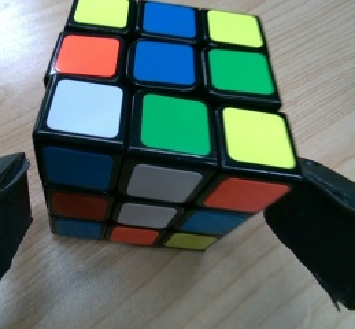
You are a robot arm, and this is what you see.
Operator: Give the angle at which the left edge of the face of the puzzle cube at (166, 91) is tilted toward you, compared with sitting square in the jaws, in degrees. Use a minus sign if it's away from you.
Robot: 6
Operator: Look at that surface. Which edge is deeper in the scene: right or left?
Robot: The right edge
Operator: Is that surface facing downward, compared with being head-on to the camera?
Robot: Nope
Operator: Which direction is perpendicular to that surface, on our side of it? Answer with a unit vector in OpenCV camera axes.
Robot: x=0.27, y=-0.50, z=-0.82
